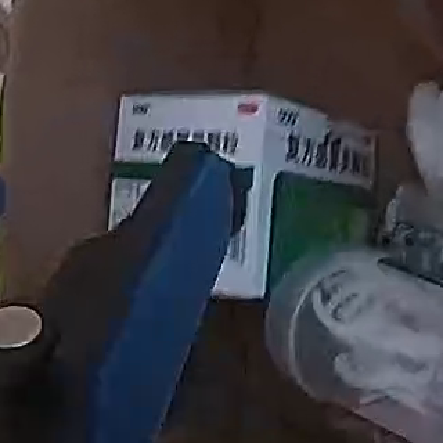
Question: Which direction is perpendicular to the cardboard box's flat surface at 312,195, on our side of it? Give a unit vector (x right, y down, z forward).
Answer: [0.71, 0.10, -0.70]

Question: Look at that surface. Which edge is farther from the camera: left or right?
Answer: The right edge.

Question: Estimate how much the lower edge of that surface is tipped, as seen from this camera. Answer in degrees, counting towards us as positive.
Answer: -6

